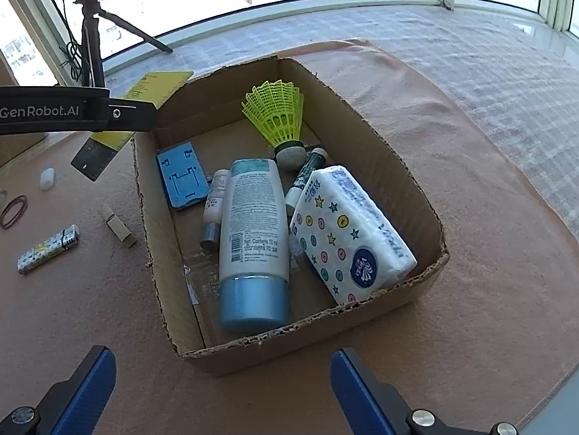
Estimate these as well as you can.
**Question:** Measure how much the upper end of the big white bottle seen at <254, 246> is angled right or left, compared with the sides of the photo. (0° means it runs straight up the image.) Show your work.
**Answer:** Ends: upper <251, 159>; lower <255, 333>
Result: 1 deg left

